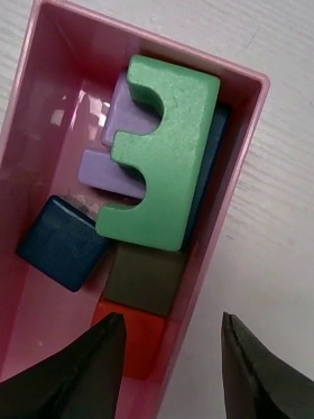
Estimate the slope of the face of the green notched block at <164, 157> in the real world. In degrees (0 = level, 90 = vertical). 2 degrees
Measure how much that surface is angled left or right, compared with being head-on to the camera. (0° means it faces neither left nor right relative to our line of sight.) left by 1 degree
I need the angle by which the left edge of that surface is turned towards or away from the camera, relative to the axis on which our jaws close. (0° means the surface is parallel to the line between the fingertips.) towards the camera by 2 degrees
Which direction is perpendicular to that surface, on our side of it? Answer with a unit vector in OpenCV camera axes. (-0.04, 0.04, -1.00)
